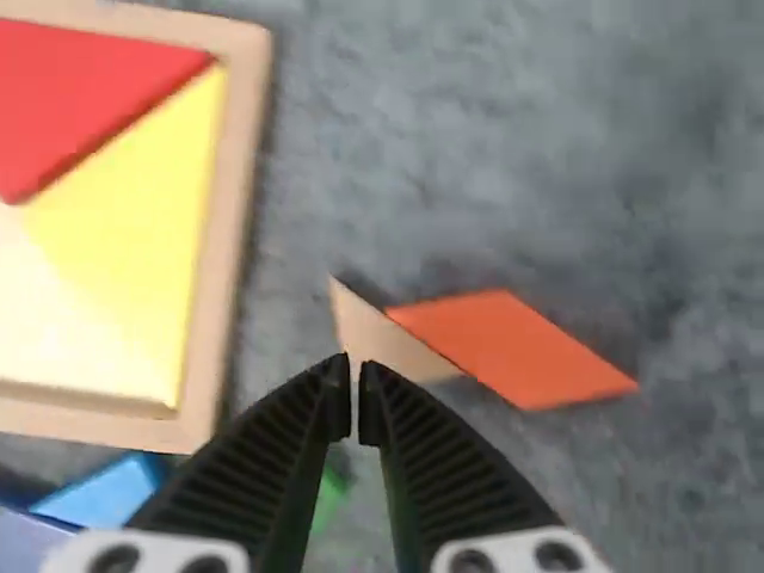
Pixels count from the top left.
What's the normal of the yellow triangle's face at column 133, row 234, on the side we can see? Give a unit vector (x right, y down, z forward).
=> (-0.03, 0.09, -1.00)
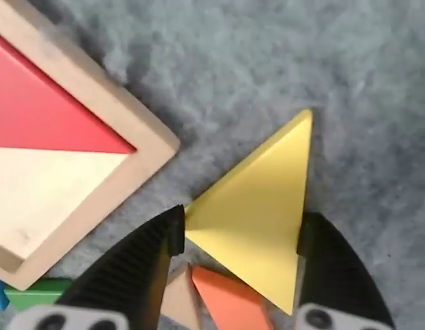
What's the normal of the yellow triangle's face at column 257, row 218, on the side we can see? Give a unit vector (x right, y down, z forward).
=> (-0.13, 0.50, -0.86)
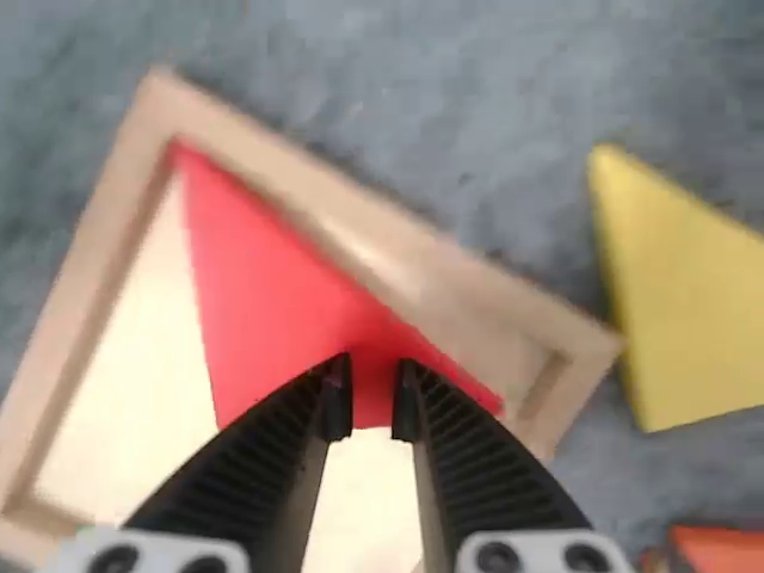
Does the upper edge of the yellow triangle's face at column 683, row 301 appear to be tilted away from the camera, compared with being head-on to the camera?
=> No.
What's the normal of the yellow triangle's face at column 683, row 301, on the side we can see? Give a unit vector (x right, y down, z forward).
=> (0.01, 0.25, -0.97)
